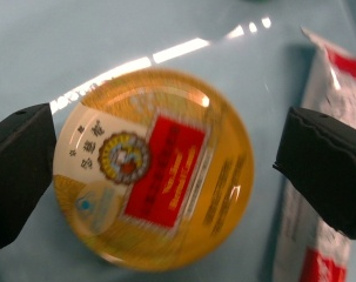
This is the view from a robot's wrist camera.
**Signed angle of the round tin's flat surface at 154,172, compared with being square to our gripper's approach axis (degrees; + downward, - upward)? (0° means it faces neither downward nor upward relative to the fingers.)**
-19

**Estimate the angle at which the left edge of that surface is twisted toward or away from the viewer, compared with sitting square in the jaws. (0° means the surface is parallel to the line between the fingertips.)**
3° toward the viewer.

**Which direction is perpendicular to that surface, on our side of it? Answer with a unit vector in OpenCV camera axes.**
(0.15, -0.03, -0.99)

